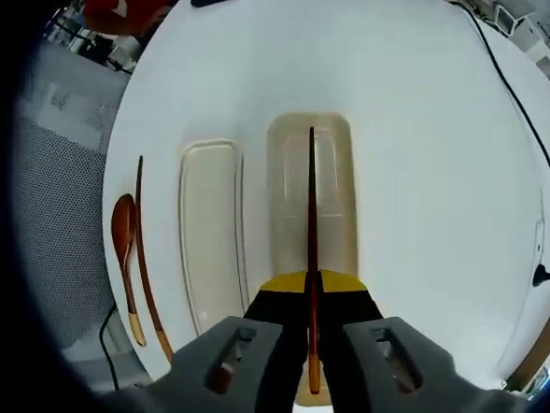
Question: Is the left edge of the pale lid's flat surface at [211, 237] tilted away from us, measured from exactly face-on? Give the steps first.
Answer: Normal (right, down, forward): x=-0.17, y=-0.04, z=-0.98
Result: Yes.

